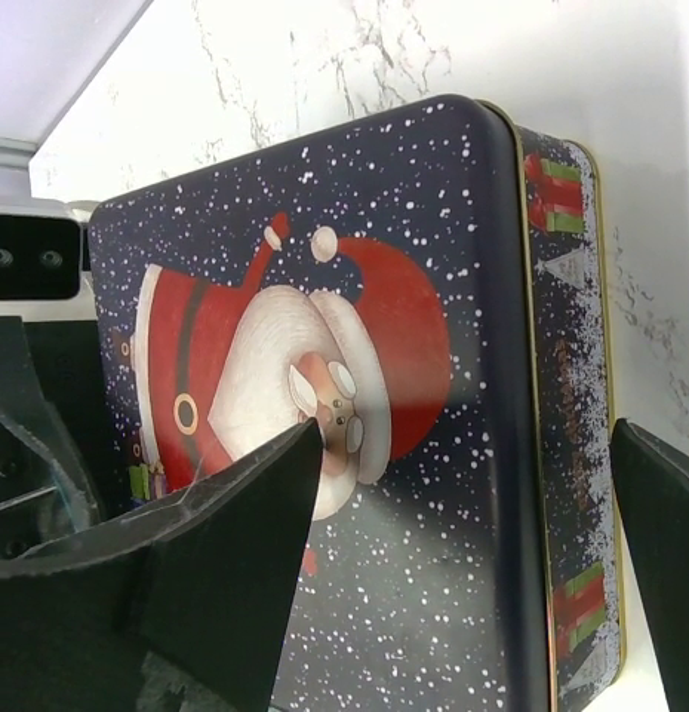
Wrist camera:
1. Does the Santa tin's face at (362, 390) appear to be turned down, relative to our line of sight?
Yes
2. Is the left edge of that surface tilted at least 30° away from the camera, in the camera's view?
Yes
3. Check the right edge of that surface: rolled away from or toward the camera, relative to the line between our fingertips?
Toward the camera
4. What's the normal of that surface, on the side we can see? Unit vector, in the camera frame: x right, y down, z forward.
(-0.71, 0.10, -0.70)
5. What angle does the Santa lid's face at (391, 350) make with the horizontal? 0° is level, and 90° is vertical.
10°
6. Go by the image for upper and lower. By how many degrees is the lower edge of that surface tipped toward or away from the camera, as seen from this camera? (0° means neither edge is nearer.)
7° away from the camera
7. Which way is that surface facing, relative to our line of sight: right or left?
Left
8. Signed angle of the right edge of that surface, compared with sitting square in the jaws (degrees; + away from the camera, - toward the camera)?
-33
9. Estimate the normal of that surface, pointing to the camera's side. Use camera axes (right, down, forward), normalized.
(-0.71, 0.10, -0.70)
